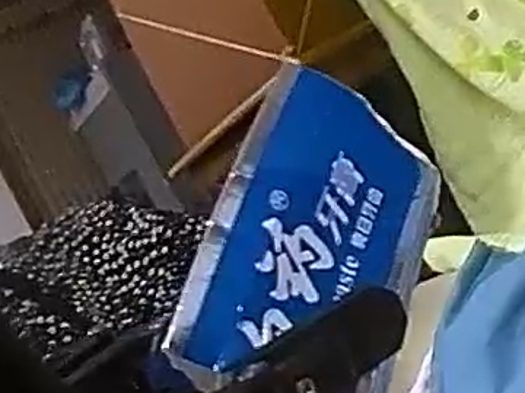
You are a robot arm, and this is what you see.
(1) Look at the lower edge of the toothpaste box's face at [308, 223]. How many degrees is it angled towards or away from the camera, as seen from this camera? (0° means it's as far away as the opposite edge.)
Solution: towards by 13°
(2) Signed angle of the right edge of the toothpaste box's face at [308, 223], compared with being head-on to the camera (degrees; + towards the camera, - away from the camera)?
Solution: -15
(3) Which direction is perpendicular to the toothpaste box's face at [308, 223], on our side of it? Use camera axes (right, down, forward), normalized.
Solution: [0.21, -0.24, -0.95]
